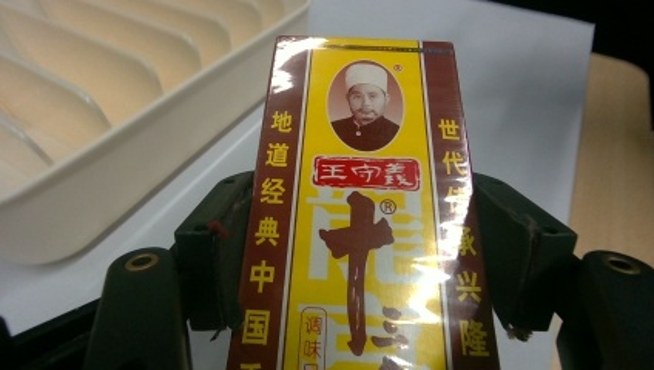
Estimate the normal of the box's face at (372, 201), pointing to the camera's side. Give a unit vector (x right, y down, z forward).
x=0.03, y=-0.31, z=-0.95
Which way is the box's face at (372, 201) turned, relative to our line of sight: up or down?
up
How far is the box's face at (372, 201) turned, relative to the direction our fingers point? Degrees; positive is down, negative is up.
-37
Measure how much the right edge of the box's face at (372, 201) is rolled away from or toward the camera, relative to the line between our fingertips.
2° away
